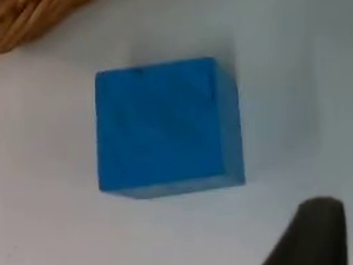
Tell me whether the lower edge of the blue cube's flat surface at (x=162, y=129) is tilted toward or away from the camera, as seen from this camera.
Toward.
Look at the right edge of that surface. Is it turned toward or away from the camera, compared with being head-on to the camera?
Toward.
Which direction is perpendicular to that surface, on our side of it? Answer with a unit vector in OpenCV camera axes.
(-0.23, -0.17, -0.96)
